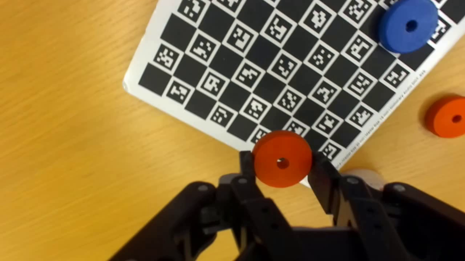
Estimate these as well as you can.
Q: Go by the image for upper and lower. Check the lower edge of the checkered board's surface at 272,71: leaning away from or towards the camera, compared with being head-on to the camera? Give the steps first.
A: Normal (right, down, forward): (0.01, 0.42, -0.91)
Result: away from the camera
